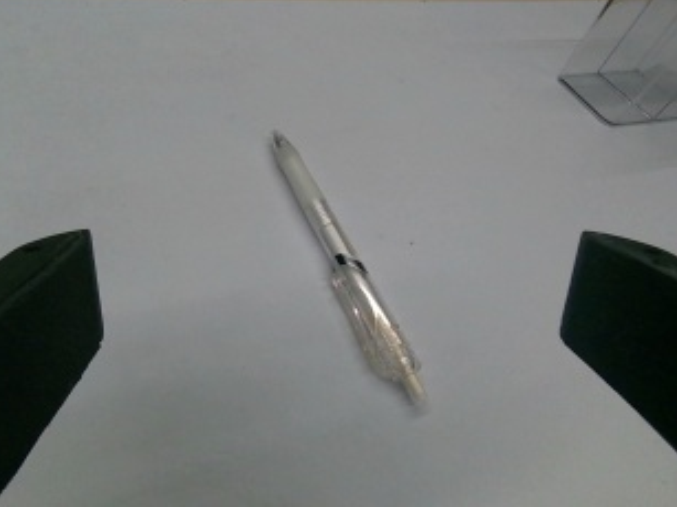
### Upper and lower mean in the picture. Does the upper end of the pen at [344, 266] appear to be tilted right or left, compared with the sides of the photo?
left

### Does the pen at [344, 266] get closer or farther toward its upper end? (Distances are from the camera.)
farther

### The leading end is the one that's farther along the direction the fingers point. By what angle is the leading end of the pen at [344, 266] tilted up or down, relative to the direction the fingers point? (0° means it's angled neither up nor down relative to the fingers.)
39° up

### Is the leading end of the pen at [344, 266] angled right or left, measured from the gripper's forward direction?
left

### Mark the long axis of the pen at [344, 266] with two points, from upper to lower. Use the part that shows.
[276, 132] and [415, 407]

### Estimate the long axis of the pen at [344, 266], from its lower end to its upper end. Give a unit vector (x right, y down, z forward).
[-0.40, -0.79, 0.47]

